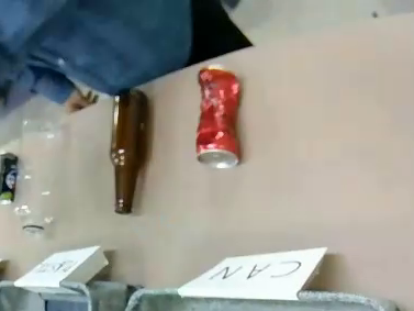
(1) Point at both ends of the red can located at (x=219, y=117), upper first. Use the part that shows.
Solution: (x=220, y=66) and (x=216, y=167)
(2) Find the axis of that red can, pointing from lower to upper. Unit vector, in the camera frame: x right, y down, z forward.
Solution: (0.08, -0.88, 0.47)
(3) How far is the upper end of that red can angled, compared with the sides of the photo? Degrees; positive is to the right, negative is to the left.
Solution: 3
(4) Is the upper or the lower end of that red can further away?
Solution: the upper end
